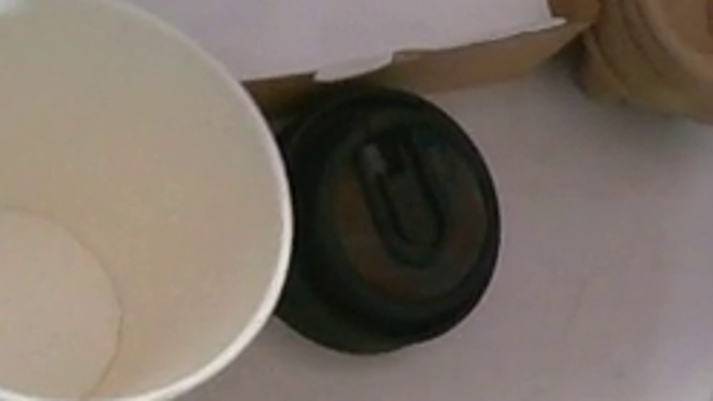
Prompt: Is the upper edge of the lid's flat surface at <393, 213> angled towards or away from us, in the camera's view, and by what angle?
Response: 7° away from us

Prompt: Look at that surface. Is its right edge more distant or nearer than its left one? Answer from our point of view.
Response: more distant

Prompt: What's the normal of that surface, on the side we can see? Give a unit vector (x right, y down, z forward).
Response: x=0.45, y=-0.12, z=-0.88

